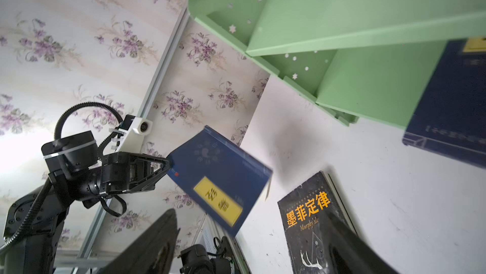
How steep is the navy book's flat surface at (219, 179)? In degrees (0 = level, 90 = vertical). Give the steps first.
Normal (right, down, forward): [0.18, -0.63, -0.76]
Up: [-0.82, -0.33, -0.47]
Result: 65°
